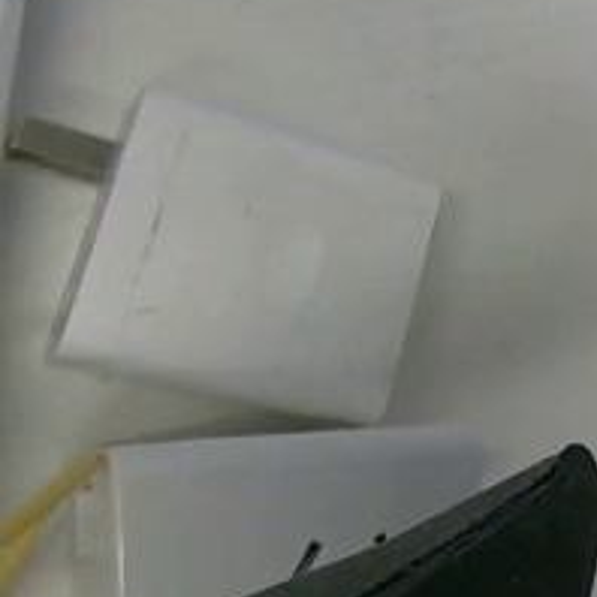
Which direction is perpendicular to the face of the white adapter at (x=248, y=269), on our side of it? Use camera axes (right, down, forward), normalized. x=0.24, y=-0.11, z=-0.97
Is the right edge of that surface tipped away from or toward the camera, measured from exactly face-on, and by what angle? Away from the camera by 12°
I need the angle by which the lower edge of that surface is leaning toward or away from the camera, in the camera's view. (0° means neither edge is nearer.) Toward the camera by 8°
